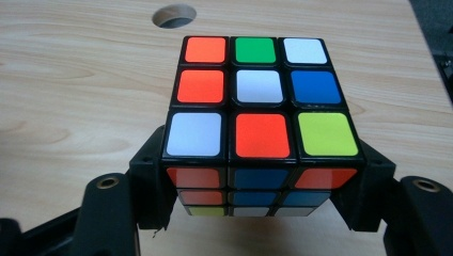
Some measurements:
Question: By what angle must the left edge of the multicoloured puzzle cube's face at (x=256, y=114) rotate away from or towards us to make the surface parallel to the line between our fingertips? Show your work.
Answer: Normal (right, down, forward): (-0.01, -0.54, -0.84)
Line between the fingertips: (1.00, 0.01, 0.01)
Result: turn it 1 deg towards us

